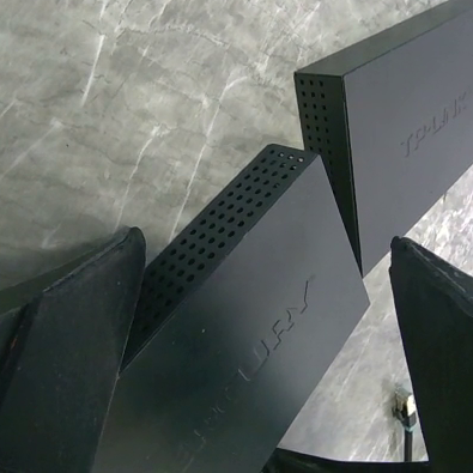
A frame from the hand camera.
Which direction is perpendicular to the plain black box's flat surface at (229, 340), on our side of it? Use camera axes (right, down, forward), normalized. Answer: x=0.68, y=0.29, z=-0.68
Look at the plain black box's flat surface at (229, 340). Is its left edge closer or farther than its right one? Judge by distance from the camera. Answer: Closer
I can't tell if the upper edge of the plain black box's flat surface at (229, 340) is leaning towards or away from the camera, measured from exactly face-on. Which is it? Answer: Towards the camera
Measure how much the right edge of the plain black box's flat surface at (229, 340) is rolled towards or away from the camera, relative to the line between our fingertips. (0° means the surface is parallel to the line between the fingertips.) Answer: Away from the camera by 49 degrees
